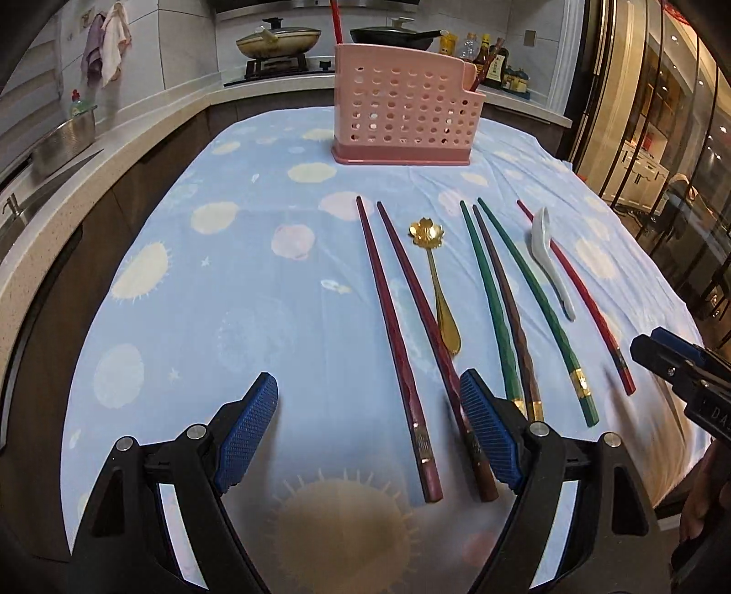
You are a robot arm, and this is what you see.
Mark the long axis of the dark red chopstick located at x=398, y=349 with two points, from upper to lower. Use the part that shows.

x=357, y=196 and x=435, y=501

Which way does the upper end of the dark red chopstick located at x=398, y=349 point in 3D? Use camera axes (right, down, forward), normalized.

[-0.16, -0.76, 0.63]

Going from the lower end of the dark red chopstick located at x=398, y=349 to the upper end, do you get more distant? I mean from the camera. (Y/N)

Y

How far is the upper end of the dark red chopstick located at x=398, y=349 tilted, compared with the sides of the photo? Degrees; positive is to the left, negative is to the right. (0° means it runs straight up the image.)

14

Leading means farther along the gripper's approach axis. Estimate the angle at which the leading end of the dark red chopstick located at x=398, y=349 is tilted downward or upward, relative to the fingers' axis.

35° up

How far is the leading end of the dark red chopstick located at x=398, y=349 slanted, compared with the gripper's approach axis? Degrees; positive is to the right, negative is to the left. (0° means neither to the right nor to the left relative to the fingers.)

-11

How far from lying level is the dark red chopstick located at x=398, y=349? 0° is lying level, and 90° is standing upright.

1°

